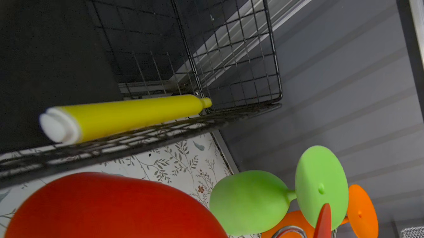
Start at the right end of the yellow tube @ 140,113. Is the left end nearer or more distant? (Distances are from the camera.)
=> nearer
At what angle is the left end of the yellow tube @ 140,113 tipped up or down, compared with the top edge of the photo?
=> 11 deg down
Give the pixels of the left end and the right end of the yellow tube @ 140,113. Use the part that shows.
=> 43,131 and 210,100
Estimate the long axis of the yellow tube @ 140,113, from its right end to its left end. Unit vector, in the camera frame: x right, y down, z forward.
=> x=-0.51, y=0.19, z=-0.84
